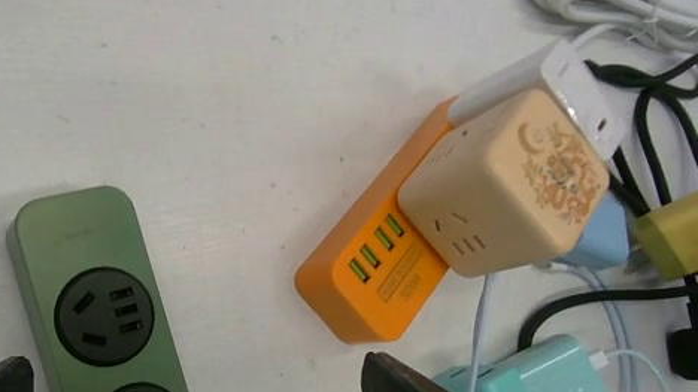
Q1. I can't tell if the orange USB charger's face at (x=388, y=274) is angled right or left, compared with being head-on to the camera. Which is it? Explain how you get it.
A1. Normal (right, down, forward): x=0.56, y=-0.24, z=-0.79
Result: right

